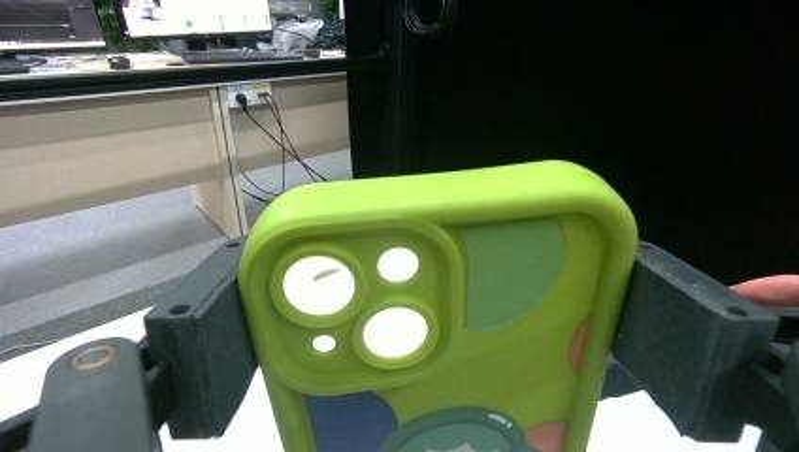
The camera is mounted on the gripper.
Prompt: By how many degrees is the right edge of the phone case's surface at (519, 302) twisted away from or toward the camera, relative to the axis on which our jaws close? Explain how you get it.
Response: Normal (right, down, forward): [0.10, 0.37, -0.93]
Line between the fingertips: [1.00, 0.00, 0.00]
Result: 6 degrees away.

